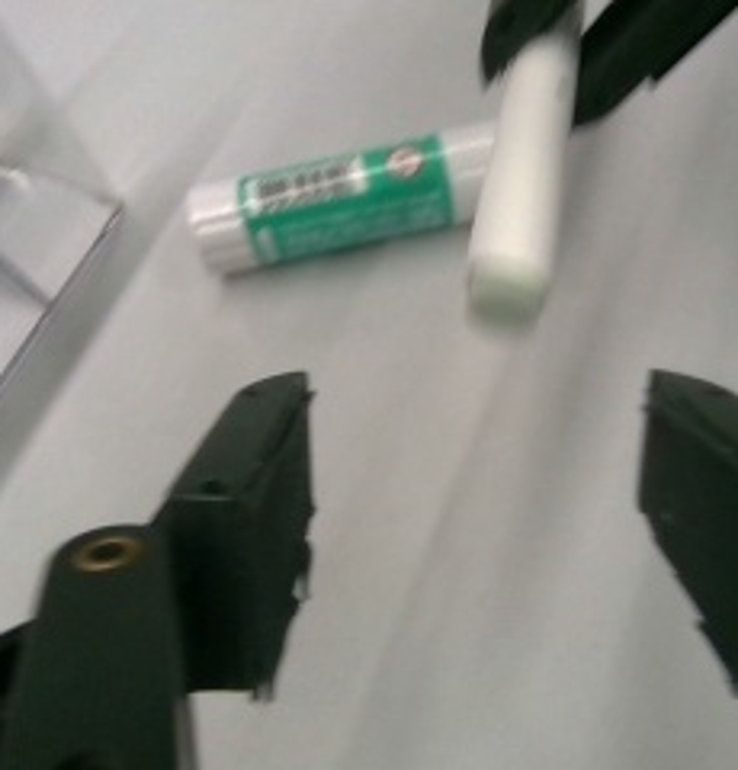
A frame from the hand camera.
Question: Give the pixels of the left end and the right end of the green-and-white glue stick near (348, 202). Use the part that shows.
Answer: (195, 240) and (501, 165)

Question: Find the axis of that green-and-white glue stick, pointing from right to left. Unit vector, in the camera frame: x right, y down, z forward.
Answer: x=-0.97, y=0.23, z=0.06

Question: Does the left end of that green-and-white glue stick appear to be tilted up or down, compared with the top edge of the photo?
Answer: Down.

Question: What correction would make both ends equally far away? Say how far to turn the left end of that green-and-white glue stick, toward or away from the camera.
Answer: Turn it toward the camera by 1°.

